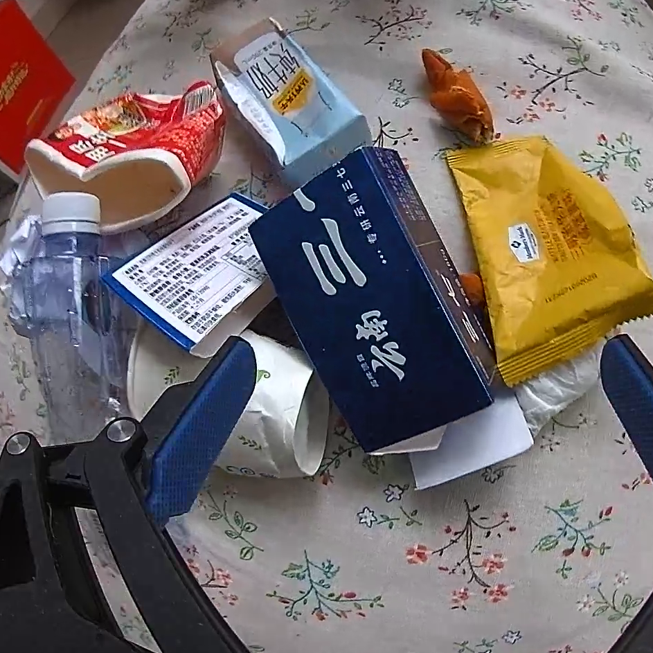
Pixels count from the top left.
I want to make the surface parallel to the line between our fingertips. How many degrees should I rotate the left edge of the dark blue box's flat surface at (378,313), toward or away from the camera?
Turn it 7° toward the camera.

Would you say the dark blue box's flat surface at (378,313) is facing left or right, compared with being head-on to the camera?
Left.

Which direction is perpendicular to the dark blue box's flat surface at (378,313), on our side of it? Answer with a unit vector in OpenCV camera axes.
[-0.35, 0.19, -0.92]

